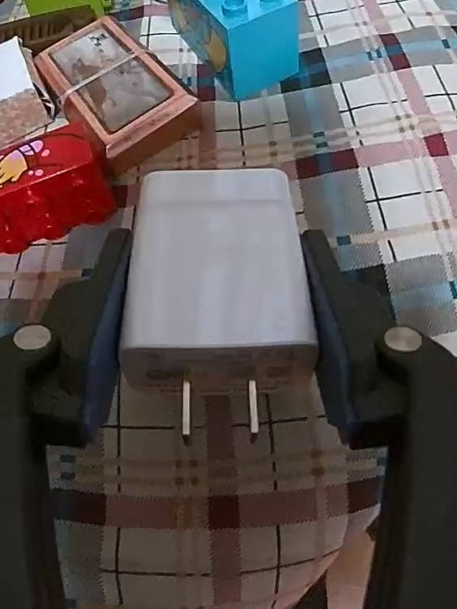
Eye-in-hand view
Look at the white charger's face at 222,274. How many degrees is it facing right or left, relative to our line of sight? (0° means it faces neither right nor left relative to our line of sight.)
right by 1 deg
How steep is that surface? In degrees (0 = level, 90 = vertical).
14 deg
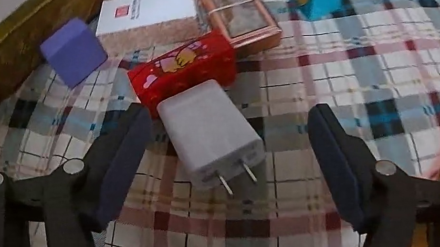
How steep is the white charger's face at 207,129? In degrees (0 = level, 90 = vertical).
11 deg
